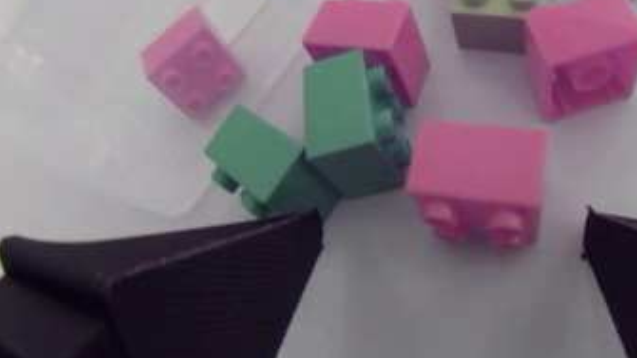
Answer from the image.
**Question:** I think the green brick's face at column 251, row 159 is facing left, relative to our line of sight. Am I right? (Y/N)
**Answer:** Y

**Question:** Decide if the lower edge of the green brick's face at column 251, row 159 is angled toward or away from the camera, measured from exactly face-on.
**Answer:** toward

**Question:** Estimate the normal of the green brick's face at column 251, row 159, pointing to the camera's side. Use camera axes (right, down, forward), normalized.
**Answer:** [-0.41, -0.37, -0.83]

